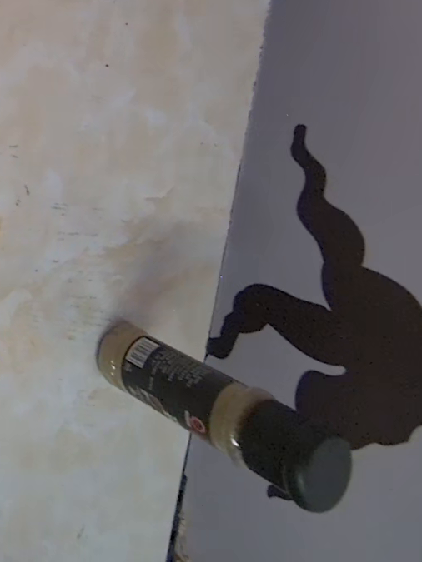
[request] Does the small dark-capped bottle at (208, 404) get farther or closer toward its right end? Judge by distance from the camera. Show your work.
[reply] Ends: right (346, 487); left (101, 340)
Axis, left to right (right, down, forward): [0.81, 0.30, -0.50]
Result: Closer.
